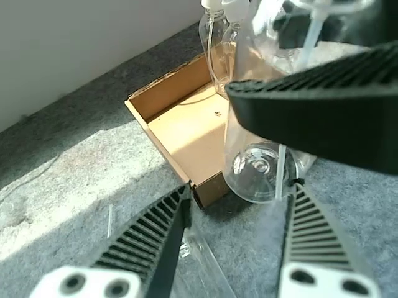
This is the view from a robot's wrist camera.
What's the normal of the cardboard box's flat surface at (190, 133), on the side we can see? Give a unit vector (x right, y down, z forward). (-0.22, -0.59, -0.78)
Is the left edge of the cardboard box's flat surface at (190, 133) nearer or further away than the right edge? Further away.
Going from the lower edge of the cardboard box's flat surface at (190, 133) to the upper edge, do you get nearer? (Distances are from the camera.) No.
